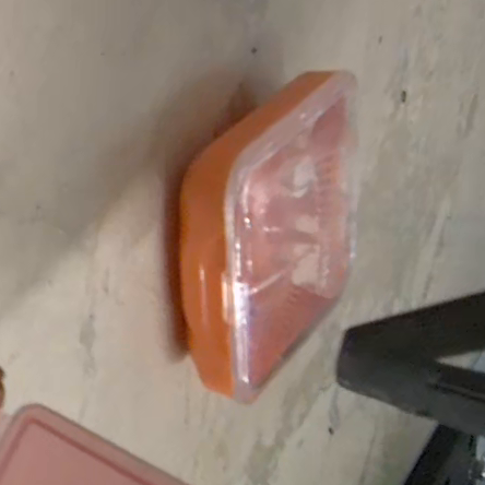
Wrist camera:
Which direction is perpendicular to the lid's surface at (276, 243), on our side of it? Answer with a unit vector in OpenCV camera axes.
[0.89, 0.14, -0.44]
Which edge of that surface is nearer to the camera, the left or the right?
Left
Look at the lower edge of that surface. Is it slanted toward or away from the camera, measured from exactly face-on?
Away
